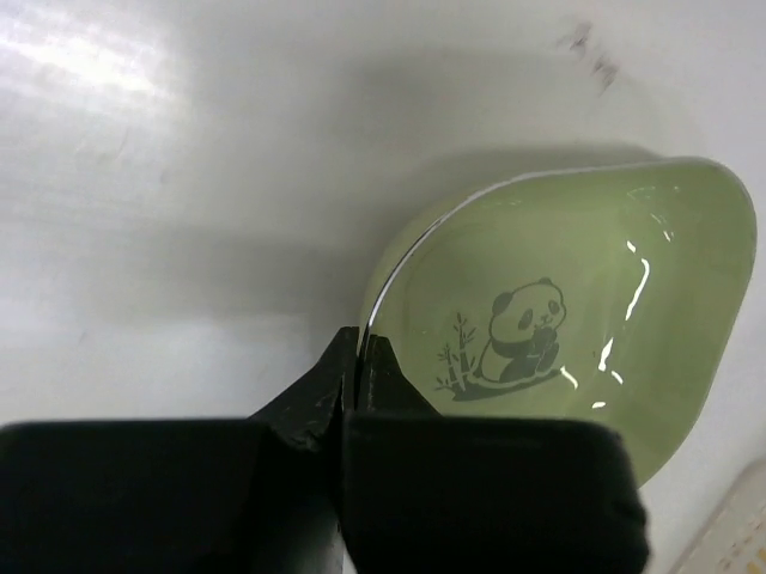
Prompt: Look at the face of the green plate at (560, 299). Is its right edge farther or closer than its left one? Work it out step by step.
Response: Normal (right, down, forward): x=0.27, y=0.36, z=-0.89
Result: farther

